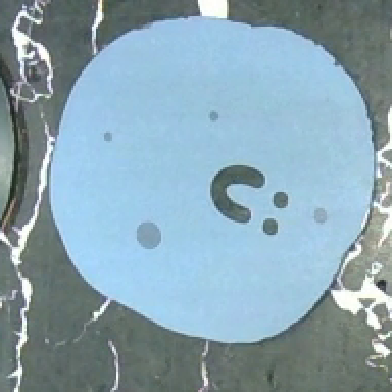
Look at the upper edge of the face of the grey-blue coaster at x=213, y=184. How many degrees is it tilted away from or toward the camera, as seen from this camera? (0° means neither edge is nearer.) Away from the camera by 8°.
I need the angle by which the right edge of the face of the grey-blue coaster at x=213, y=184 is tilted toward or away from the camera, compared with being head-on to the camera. Toward the camera by 21°.
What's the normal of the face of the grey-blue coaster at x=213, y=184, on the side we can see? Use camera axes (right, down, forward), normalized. (-0.37, -0.12, -0.92)
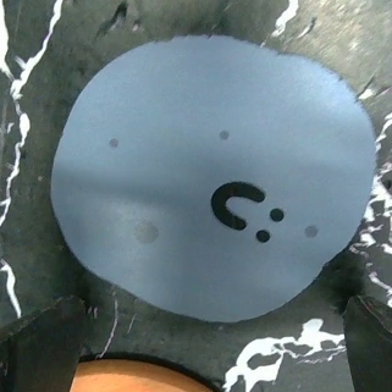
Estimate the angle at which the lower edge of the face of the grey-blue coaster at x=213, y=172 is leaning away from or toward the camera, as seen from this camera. Away from the camera by 17°.
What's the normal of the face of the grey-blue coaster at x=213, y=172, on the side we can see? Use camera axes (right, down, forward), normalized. (-0.08, 0.34, -0.94)
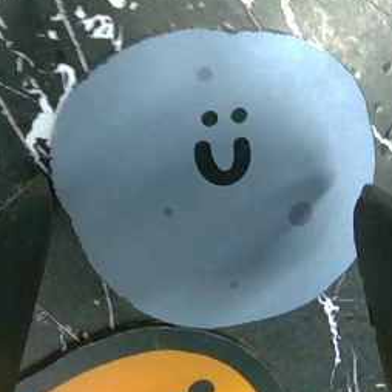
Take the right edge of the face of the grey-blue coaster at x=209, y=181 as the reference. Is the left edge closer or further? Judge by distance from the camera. Closer.
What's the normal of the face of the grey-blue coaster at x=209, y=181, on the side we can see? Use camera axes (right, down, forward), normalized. (0.18, 0.41, -0.89)
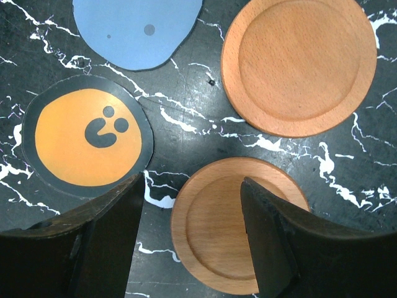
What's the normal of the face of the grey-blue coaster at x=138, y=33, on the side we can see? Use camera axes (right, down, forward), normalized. (-0.06, 0.10, -0.99)
